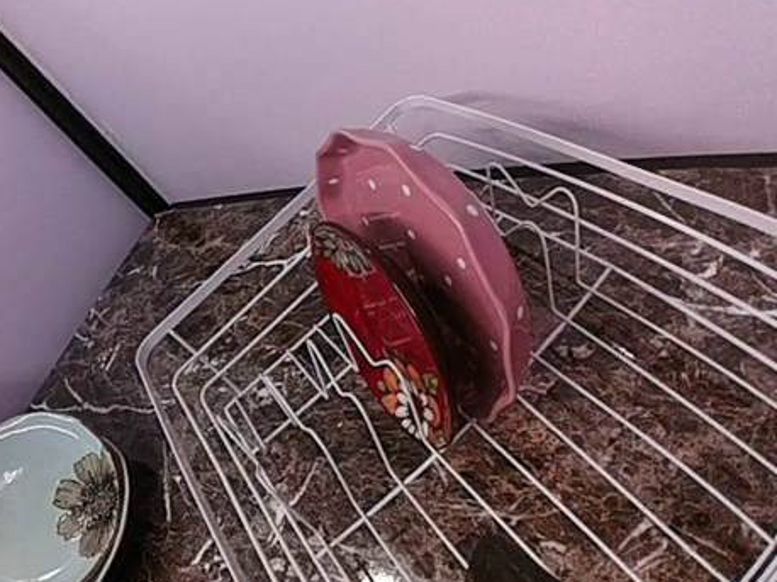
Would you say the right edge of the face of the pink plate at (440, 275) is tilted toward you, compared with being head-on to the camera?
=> Yes
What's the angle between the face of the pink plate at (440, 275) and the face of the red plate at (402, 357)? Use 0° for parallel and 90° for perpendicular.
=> 4°
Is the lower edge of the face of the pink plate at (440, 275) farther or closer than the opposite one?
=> Farther
